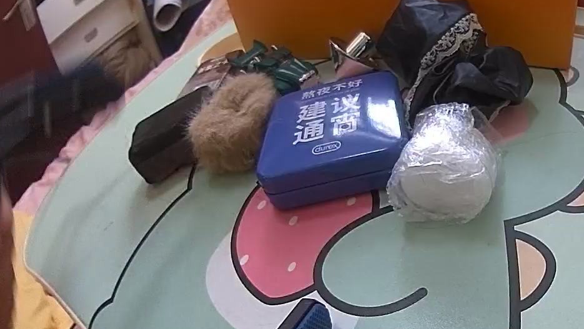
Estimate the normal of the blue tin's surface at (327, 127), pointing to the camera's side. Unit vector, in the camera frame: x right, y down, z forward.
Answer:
[-0.38, -0.70, -0.61]
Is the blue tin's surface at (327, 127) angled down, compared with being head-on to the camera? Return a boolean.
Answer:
False
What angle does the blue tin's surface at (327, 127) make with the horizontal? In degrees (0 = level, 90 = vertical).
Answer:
2 degrees
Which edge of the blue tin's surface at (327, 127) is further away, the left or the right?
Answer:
The left edge
